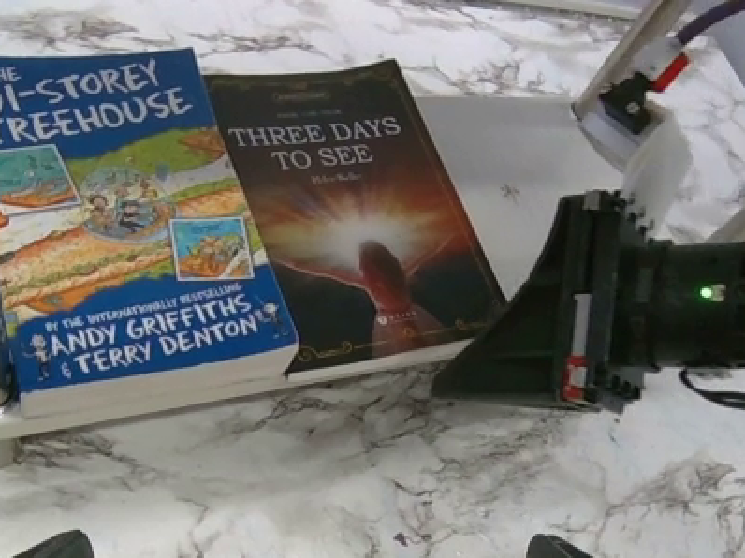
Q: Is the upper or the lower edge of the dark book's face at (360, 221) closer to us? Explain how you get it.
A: Normal (right, down, forward): (0.28, -0.58, -0.77)
Result: Lower.
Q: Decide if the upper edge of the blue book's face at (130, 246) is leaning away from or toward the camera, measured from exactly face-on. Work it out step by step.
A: Normal (right, down, forward): (0.32, -0.58, -0.75)
Result: Away.
